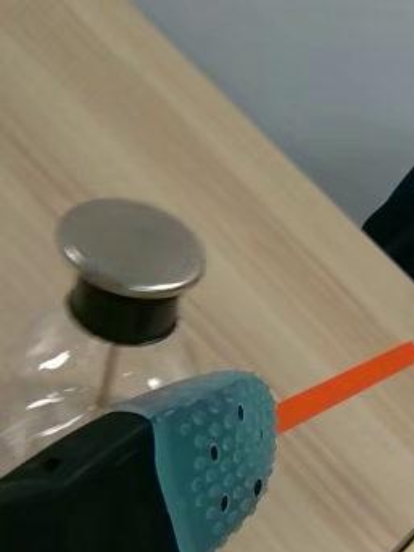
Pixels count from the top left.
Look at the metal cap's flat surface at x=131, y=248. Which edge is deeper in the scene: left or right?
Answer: The right edge.
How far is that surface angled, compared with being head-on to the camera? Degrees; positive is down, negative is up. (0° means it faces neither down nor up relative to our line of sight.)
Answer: -46
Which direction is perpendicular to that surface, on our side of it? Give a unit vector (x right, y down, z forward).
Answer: [0.25, -0.68, -0.69]
